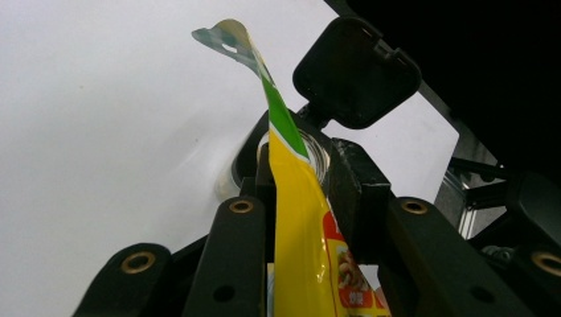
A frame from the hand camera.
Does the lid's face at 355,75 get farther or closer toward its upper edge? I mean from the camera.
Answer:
Closer.
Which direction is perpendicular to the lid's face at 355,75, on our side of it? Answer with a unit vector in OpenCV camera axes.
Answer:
(-0.37, 0.68, -0.63)
